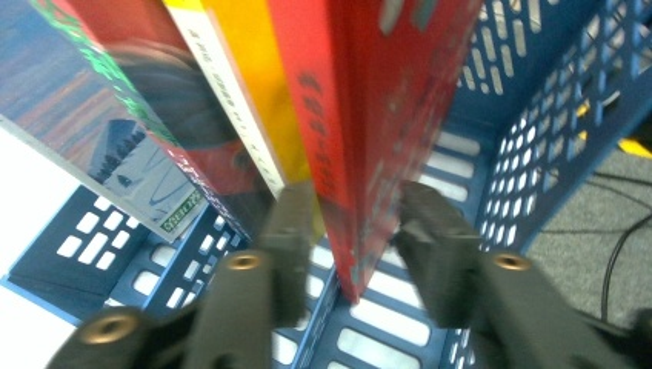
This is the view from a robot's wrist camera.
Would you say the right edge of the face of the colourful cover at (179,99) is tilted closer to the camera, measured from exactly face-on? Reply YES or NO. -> NO
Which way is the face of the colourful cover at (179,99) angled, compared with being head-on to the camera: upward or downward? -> Downward
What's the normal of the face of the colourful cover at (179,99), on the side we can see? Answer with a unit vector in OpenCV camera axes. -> (0.85, 0.44, -0.29)
